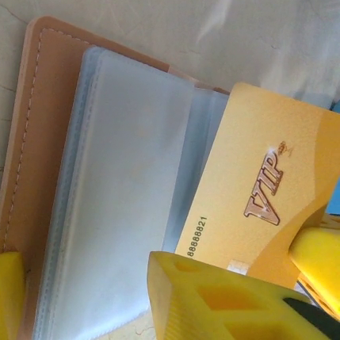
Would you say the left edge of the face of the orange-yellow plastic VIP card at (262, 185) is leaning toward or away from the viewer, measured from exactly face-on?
Toward the viewer.

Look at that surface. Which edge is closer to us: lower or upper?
The upper edge.

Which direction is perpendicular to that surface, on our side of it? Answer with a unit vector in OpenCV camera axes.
[0.26, 0.22, -0.94]

